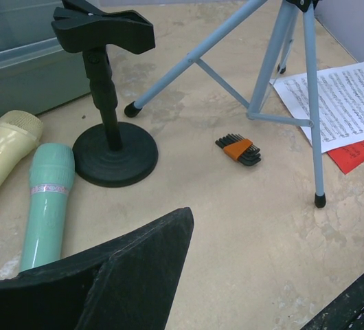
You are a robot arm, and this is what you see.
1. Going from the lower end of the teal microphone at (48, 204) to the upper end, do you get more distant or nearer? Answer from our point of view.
More distant.
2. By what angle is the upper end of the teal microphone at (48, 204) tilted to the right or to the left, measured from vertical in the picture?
7 degrees to the right.
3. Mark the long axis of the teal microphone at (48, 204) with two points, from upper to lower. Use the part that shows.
(56, 143) and (40, 269)
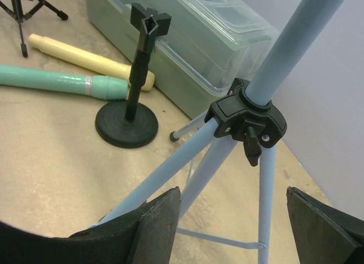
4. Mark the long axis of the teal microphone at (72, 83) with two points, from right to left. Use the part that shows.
(127, 92) and (0, 73)
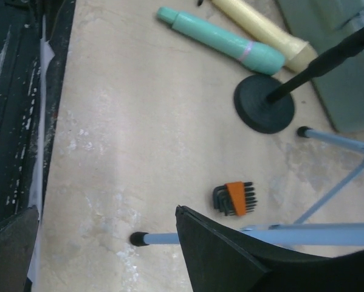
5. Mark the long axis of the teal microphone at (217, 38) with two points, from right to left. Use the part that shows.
(280, 68) and (158, 10)
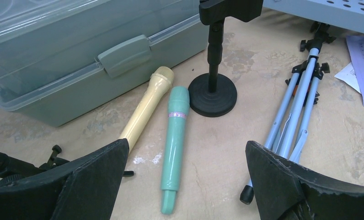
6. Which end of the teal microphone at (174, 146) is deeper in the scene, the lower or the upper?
The upper end.
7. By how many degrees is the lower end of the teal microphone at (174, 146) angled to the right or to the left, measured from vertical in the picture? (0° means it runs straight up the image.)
7 degrees to the left.
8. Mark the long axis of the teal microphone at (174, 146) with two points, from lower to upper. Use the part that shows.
(166, 214) and (181, 86)
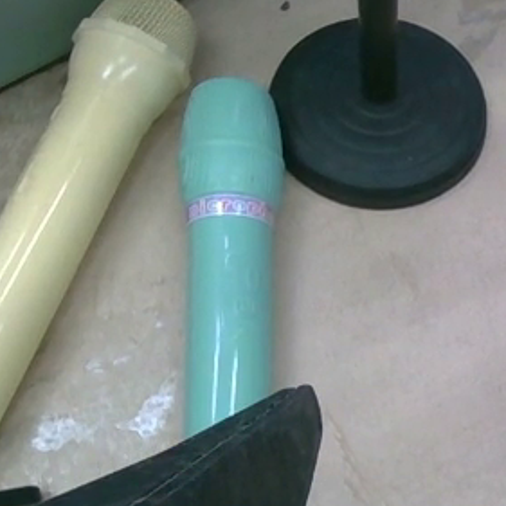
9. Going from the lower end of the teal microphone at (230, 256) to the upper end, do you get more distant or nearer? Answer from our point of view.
More distant.
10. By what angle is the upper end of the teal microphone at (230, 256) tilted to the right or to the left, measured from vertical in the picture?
1 degree to the right.
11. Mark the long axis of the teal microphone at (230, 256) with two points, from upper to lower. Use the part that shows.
(234, 78) and (227, 434)
